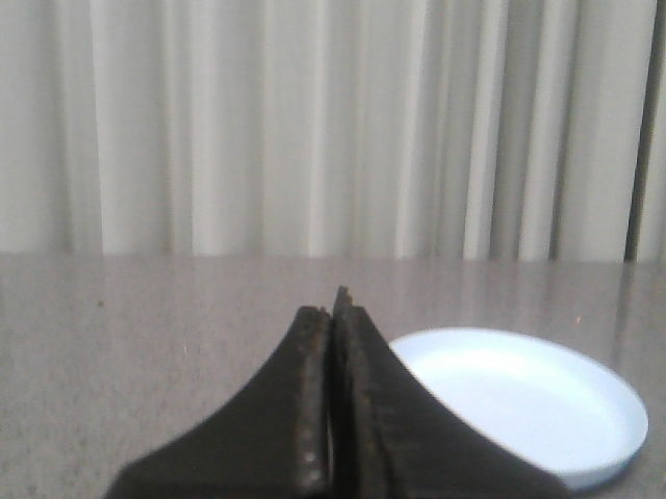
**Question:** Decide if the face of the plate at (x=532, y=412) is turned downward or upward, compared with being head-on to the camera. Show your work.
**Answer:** Normal (right, down, forward): [0.01, -0.97, -0.25]
Result: Upward

